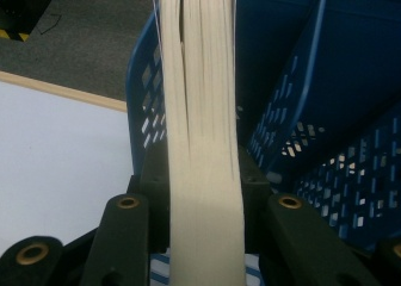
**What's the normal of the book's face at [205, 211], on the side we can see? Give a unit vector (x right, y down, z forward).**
x=0.09, y=-0.24, z=-0.97

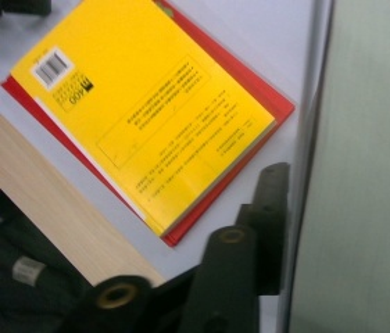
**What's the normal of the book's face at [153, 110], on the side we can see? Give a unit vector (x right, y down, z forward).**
x=-0.37, y=-0.10, z=-0.93

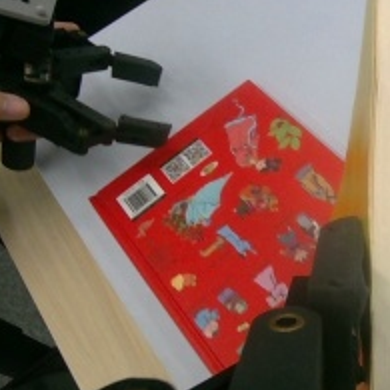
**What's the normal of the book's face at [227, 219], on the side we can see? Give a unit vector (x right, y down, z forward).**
x=-0.43, y=-0.46, z=-0.78

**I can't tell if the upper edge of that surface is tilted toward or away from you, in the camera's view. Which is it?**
Away.

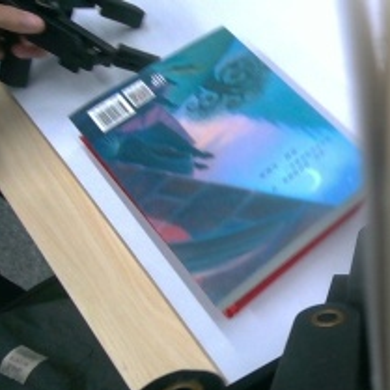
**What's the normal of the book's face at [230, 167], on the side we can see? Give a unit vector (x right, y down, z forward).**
x=-0.40, y=-0.45, z=-0.80

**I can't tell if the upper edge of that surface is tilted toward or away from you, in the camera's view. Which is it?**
Away.

